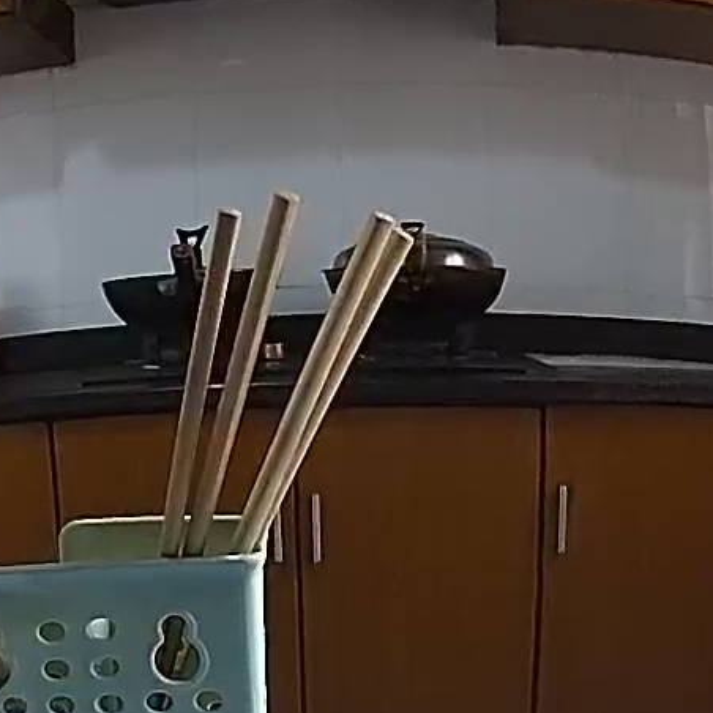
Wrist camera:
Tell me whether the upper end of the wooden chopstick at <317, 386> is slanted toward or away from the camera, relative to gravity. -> toward the camera
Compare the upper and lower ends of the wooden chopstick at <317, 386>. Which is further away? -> the lower end
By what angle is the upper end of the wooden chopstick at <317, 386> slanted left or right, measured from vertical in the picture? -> 25° right
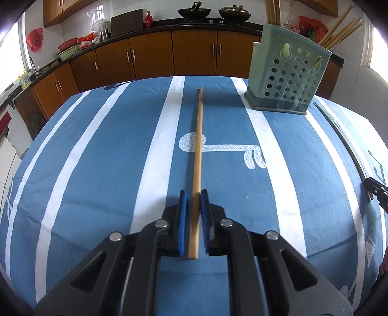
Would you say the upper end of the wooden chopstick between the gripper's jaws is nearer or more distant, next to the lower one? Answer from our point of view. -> more distant
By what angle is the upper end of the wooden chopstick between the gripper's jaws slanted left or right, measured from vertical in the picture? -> 3° right
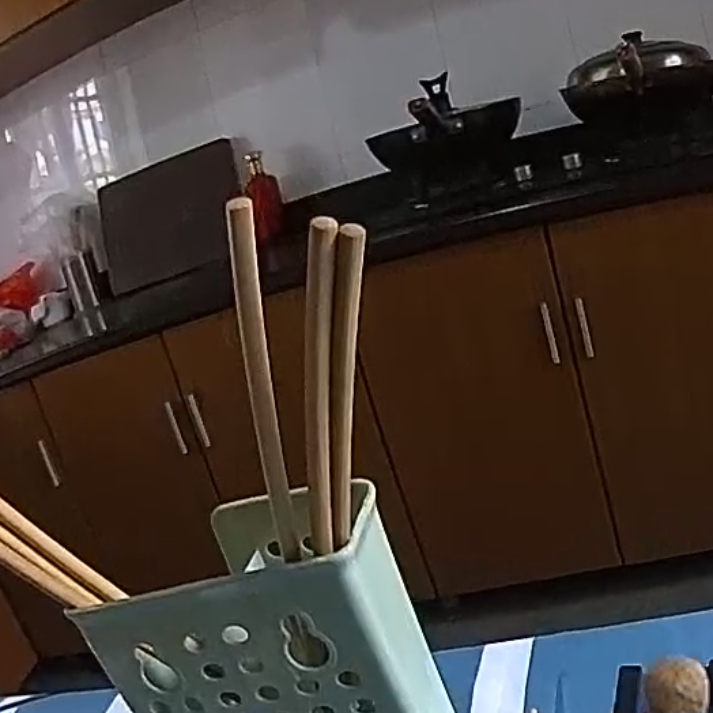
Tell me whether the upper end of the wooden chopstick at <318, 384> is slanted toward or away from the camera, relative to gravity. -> toward the camera
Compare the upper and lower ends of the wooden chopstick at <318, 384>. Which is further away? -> the lower end
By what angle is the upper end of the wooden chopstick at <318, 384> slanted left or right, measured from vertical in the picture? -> 0°
